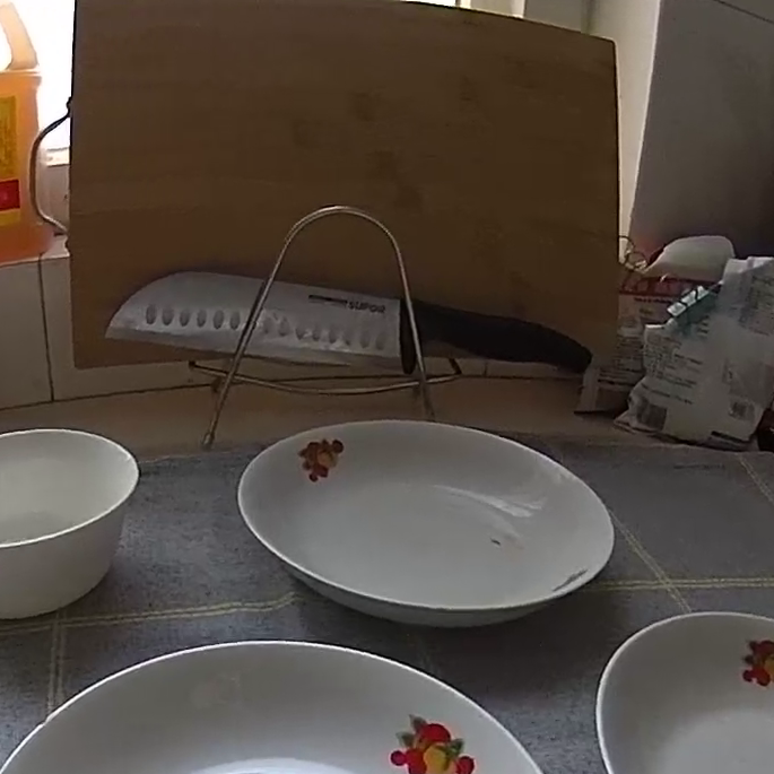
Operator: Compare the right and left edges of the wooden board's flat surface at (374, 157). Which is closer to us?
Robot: The left edge
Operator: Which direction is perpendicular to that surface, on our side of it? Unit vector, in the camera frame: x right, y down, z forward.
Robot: x=0.28, y=0.04, z=-0.96
